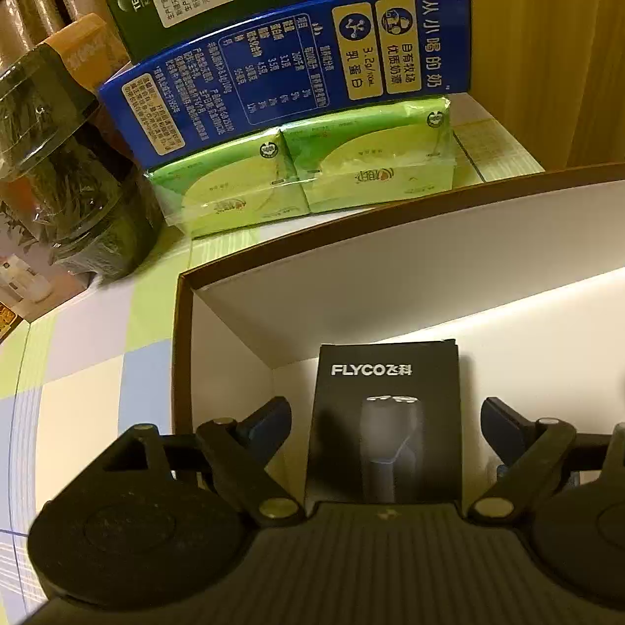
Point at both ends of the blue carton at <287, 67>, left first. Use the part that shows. <113, 137> and <474, 40>
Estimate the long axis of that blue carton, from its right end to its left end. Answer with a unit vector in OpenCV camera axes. (-0.96, 0.18, 0.22)
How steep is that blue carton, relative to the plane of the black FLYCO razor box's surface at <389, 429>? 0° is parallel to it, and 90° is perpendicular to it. 1°
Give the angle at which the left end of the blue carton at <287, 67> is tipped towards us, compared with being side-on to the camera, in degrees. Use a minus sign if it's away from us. -11
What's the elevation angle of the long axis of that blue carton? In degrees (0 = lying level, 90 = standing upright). 0°
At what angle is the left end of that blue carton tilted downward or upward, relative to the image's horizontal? 15° downward
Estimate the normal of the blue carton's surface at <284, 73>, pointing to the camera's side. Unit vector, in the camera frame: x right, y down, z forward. (0.03, 0.84, -0.54)
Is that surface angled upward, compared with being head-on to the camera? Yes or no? no
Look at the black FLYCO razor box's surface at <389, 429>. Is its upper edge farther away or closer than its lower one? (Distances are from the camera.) farther away
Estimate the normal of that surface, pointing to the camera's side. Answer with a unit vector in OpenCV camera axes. (-0.26, -0.50, -0.83)
